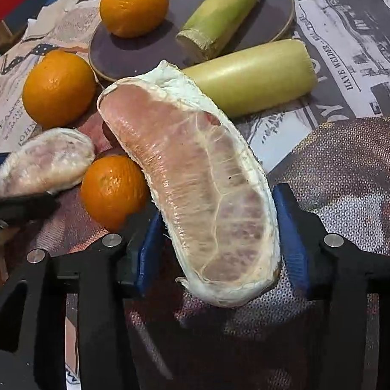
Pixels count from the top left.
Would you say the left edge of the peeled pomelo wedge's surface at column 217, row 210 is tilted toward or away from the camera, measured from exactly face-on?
toward

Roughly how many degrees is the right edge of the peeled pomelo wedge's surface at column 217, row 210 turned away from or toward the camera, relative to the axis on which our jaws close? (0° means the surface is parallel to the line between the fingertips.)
11 deg away

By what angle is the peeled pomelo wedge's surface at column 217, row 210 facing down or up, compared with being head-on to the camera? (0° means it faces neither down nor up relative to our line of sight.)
19 deg up

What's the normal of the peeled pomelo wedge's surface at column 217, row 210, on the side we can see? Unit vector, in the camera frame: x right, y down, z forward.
x=0.11, y=-0.37, z=-0.92

